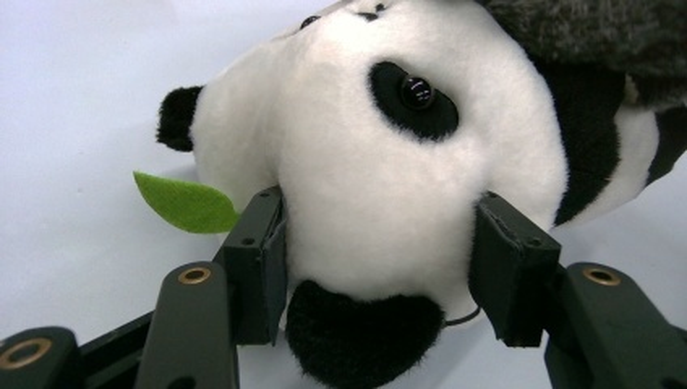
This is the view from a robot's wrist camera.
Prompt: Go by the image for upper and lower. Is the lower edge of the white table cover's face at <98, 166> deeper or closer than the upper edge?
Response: closer

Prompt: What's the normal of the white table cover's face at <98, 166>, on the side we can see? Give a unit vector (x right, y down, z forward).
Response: (0.31, -0.57, -0.76)

